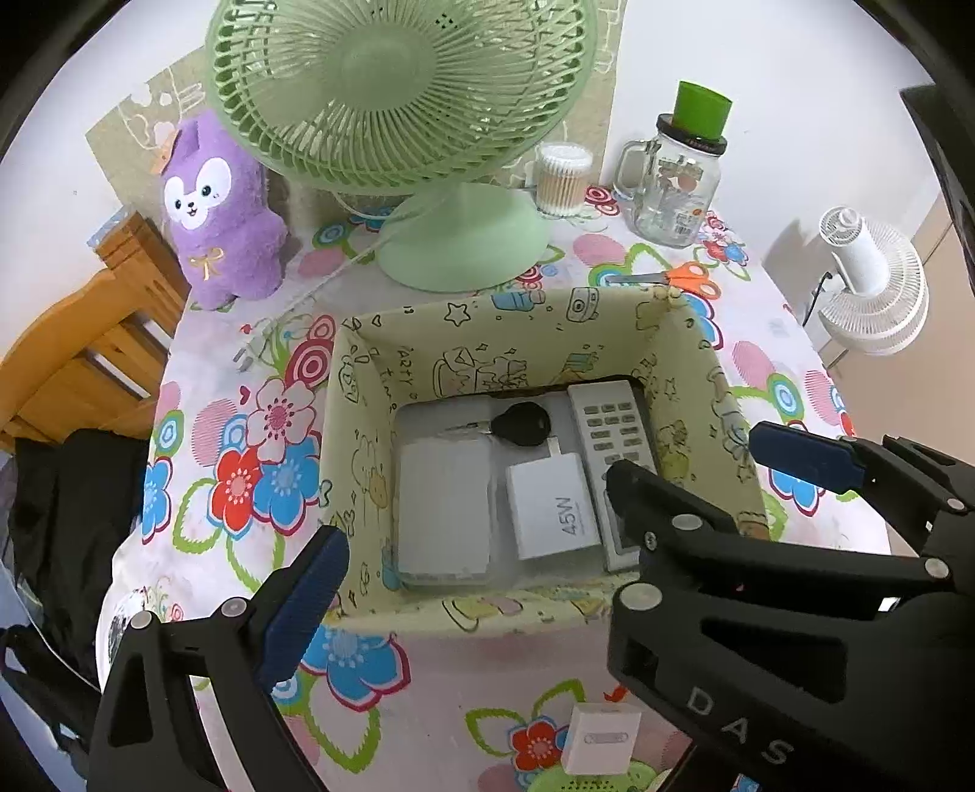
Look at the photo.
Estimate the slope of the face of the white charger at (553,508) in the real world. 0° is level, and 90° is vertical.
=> 7 degrees
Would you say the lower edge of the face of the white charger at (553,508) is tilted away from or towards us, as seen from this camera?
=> Towards us
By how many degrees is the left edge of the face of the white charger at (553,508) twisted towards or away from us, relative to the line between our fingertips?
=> 9 degrees away from us
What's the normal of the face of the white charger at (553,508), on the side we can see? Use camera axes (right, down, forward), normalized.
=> (-0.15, -0.50, -0.85)
